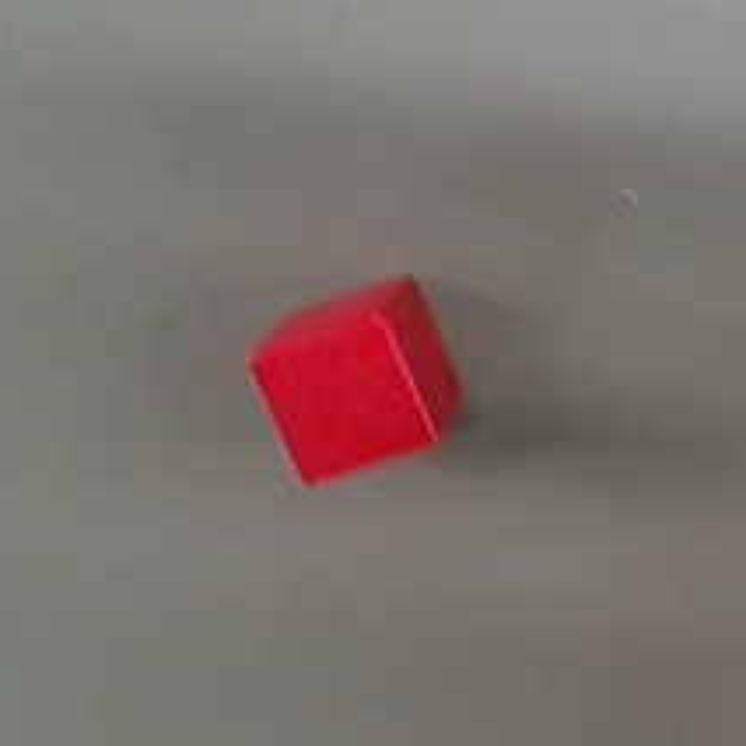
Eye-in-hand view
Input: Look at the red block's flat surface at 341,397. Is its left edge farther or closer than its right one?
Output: Farther.
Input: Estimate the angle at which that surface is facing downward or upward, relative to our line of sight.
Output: Down by 20 deg.
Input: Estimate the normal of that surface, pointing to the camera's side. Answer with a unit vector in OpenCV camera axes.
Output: [-0.21, 0.32, -0.92]
